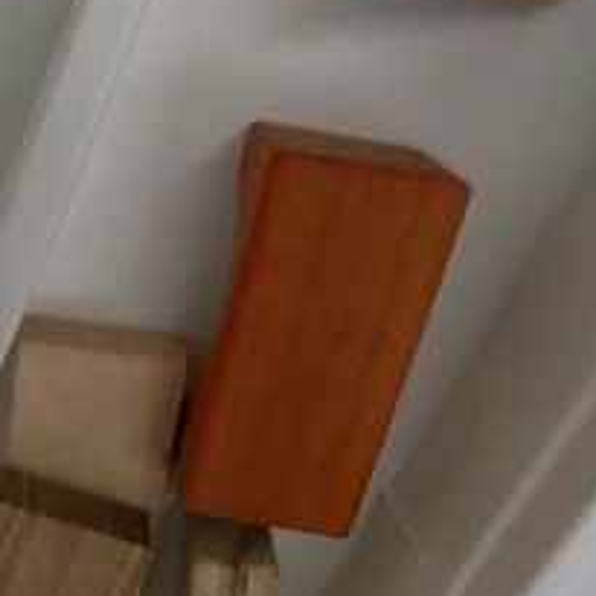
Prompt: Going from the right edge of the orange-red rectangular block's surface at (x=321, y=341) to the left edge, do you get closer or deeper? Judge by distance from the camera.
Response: closer

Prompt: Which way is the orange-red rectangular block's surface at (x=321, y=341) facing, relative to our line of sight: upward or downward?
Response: down

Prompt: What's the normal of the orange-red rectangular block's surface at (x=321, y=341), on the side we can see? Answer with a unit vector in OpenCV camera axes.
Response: (0.18, 0.28, -0.94)

